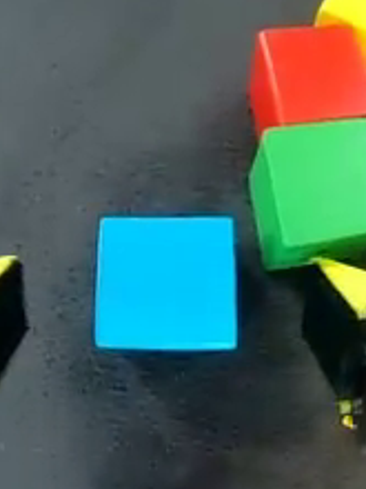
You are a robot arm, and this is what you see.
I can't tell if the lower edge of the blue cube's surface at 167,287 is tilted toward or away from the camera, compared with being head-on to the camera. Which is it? toward the camera
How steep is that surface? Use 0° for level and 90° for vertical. 2°
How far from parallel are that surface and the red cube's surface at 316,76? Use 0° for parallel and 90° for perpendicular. 2°
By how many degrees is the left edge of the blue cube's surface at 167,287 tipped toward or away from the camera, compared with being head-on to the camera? away from the camera by 4°
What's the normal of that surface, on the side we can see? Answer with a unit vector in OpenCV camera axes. [-0.04, -0.24, -0.97]
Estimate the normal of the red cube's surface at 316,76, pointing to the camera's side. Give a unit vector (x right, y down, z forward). [-0.03, -0.20, -0.98]
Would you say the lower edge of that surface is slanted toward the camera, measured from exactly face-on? yes
